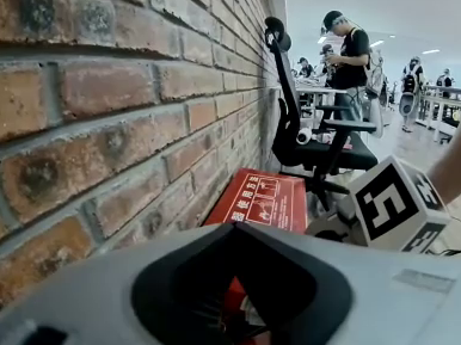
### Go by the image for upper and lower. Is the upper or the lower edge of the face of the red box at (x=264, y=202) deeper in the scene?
The upper edge.

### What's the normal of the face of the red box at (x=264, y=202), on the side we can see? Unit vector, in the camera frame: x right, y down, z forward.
(0.06, -0.87, -0.50)

